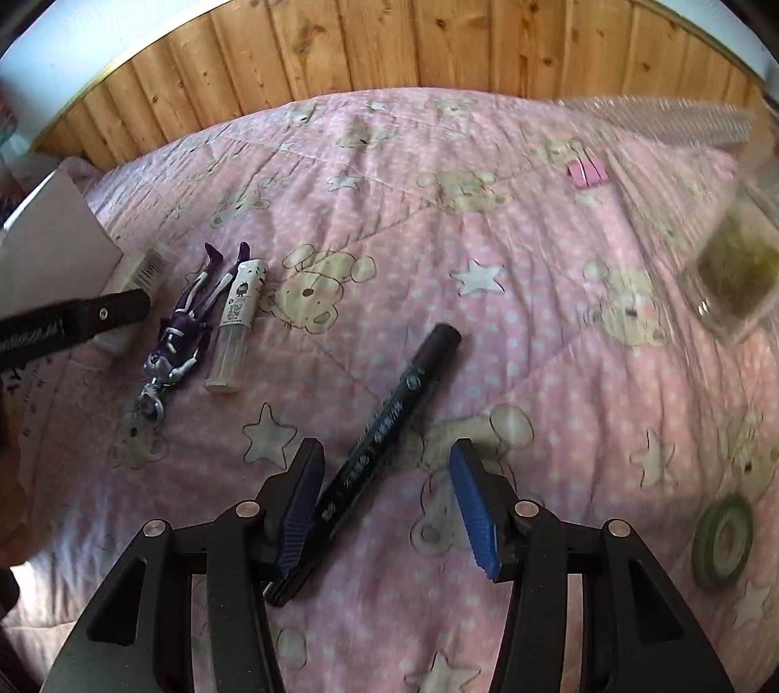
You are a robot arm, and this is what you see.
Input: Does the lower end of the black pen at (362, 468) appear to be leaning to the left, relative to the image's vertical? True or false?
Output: True
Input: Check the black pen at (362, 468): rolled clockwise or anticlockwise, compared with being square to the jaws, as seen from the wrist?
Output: Clockwise
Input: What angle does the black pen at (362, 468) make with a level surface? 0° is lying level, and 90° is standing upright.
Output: 3 deg
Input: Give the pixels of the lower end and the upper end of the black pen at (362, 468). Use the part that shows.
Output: (275, 607) and (445, 323)
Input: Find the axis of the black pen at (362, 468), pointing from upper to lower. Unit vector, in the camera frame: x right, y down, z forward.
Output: x=-0.49, y=0.80, z=-0.34
